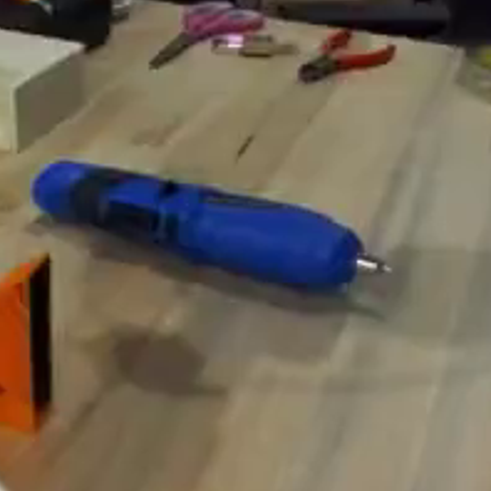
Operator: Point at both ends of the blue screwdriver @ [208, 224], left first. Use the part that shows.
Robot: [35, 178] and [388, 271]
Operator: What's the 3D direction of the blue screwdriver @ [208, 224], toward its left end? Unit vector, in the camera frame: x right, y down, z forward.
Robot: (-0.92, -0.26, 0.30)
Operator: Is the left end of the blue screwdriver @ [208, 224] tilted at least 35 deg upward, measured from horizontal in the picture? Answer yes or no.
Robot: no
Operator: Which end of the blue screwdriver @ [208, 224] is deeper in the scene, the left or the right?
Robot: the left end
